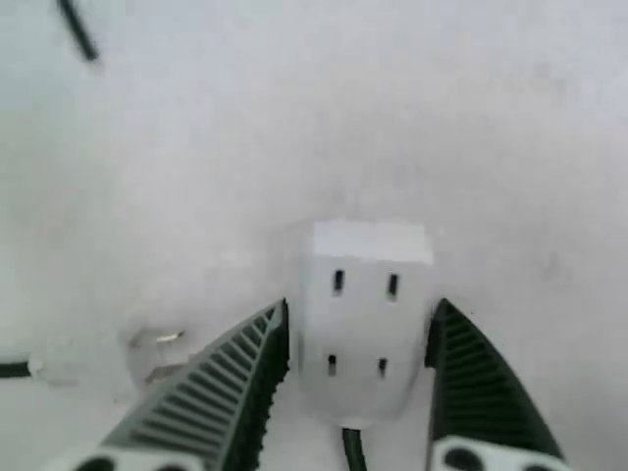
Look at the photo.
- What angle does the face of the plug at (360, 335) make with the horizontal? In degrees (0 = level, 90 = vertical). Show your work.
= Normal (right, down, forward): (-0.08, 0.35, -0.93)
Up: (-0.10, 0.27, -0.96)
Result: 5°
